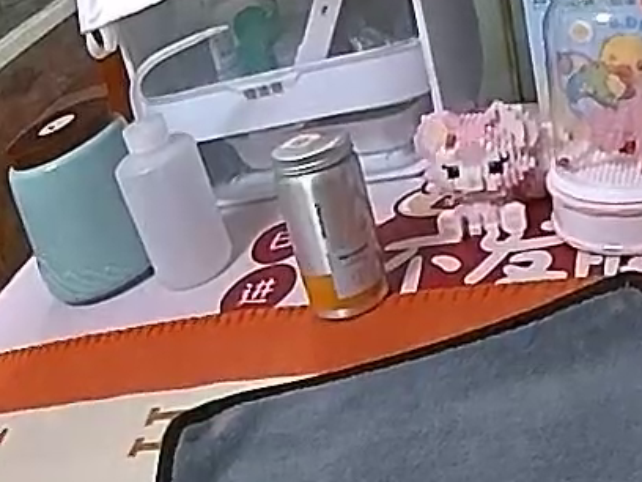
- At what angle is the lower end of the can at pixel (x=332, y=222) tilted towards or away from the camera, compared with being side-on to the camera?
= 19 degrees away.
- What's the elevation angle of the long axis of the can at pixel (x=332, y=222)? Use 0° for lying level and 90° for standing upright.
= 82 degrees.
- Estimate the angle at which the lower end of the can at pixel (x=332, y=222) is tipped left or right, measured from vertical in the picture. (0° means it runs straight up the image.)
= 14 degrees right.
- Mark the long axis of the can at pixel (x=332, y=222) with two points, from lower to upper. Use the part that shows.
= (x=356, y=314) and (x=309, y=130)
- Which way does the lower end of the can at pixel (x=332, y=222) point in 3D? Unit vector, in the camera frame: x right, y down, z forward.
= (0.27, 0.90, 0.33)
